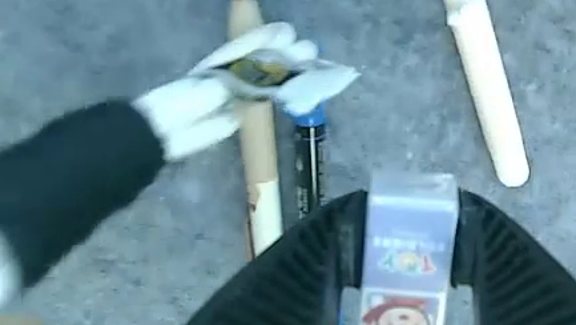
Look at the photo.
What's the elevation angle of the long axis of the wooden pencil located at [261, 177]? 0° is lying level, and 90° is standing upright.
0 deg
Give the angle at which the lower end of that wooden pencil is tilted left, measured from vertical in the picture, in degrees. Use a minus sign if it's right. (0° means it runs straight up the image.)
-5
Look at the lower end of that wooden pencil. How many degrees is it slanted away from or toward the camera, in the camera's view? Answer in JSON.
{"direction": "away", "degrees": 32}
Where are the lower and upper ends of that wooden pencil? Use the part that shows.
[268, 254] and [254, 102]
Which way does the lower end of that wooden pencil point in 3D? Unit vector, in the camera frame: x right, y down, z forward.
x=0.07, y=0.86, z=0.50
